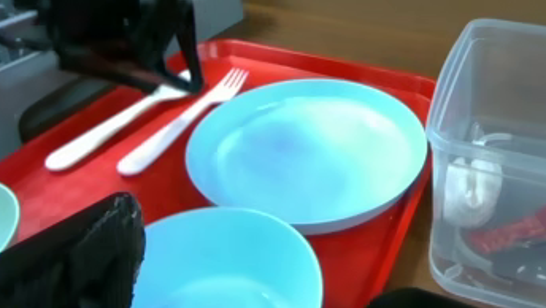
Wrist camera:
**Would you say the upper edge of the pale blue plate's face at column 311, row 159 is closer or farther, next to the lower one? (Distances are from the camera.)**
farther

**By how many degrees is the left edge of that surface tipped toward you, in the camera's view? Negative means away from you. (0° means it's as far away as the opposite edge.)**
-4

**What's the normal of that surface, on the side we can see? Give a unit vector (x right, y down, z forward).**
[-0.08, -0.77, -0.63]

